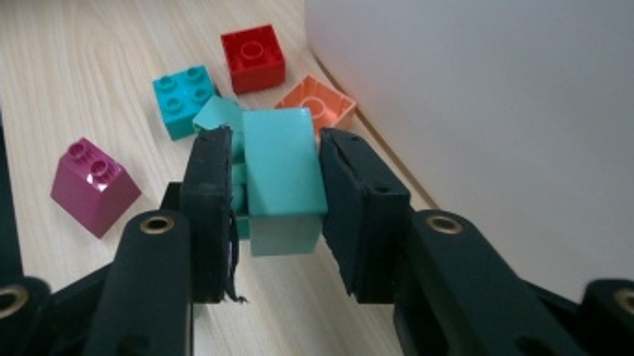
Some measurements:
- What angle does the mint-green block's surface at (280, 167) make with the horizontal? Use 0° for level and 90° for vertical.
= 5°
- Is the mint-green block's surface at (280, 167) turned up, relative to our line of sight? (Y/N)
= Y
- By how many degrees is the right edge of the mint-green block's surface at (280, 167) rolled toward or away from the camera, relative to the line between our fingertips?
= 1° toward the camera
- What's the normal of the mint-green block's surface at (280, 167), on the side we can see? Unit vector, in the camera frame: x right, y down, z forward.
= (0.16, -0.46, -0.87)
